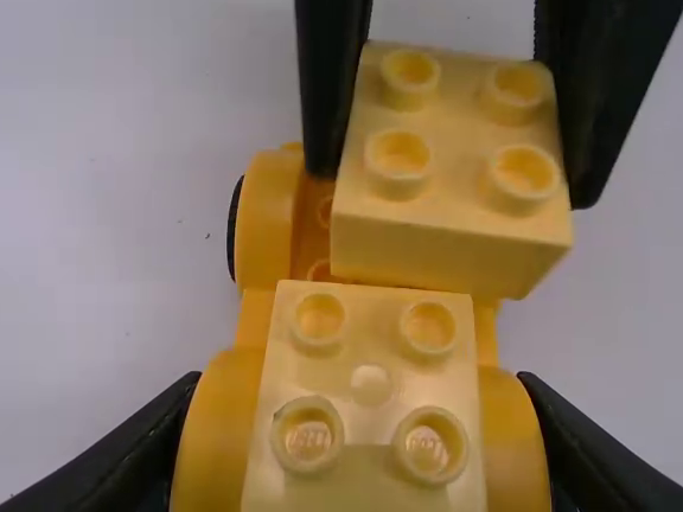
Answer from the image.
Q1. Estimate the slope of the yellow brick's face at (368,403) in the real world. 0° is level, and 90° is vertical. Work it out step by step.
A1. Normal (right, down, forward): [-0.01, -0.46, -0.89]
Up: [0.02, -0.48, -0.88]
Result: 2 degrees.

